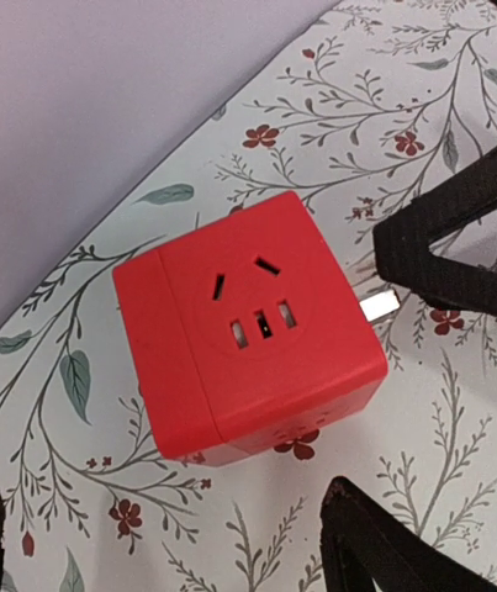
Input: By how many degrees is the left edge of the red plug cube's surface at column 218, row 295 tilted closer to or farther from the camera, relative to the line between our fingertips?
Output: Farther by 19°
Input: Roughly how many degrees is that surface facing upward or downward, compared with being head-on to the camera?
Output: Up by 25°
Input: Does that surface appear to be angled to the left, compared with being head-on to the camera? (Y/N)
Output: Y
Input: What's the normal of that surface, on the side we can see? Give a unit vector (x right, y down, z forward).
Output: [-0.14, -0.40, -0.90]
